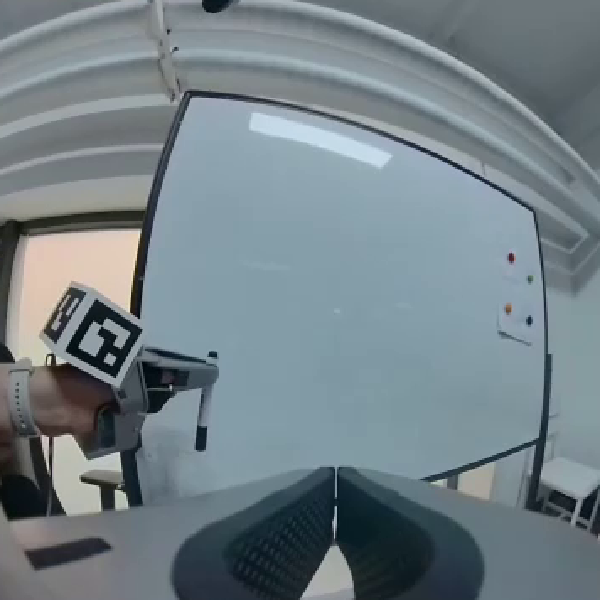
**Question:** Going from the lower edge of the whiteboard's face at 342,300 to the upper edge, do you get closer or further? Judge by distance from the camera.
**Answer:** further

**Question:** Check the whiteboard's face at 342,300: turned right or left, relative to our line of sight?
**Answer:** right

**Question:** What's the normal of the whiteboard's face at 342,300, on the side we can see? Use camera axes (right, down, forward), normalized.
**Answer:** x=0.21, y=-0.19, z=-0.96

